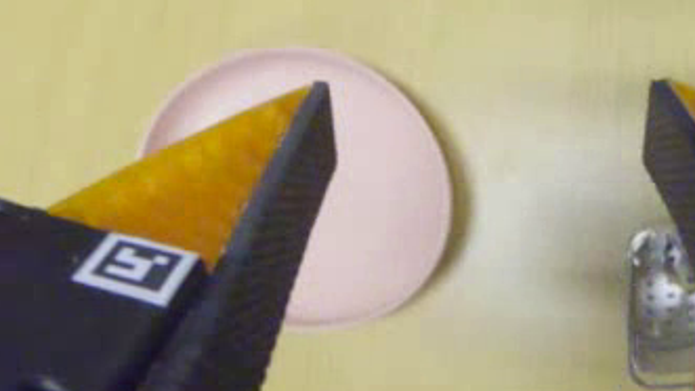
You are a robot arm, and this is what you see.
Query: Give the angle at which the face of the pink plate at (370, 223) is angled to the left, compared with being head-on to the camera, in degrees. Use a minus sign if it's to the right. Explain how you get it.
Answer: Normal (right, down, forward): x=-0.41, y=-0.04, z=-0.91
Result: 22
